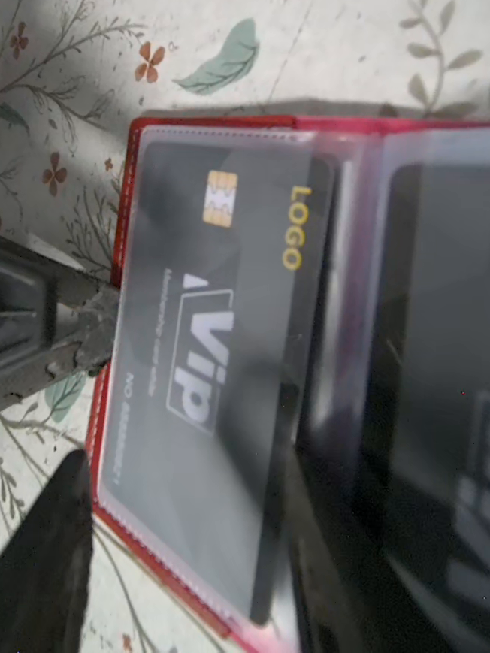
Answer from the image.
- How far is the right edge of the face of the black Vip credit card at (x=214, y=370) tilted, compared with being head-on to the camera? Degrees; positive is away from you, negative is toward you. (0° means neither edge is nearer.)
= -42
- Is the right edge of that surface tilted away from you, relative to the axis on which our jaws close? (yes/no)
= no
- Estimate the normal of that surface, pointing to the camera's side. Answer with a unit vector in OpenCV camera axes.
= x=-0.62, y=0.04, z=-0.78
